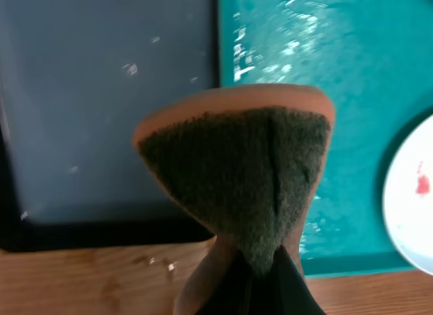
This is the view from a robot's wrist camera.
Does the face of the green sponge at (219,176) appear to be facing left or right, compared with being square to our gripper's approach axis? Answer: Left.
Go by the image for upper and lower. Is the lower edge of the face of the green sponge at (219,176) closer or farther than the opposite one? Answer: Farther.
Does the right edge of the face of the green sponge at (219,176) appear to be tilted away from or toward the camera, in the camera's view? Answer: Toward.
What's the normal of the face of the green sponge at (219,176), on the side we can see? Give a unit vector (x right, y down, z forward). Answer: (-0.31, 0.19, -0.93)
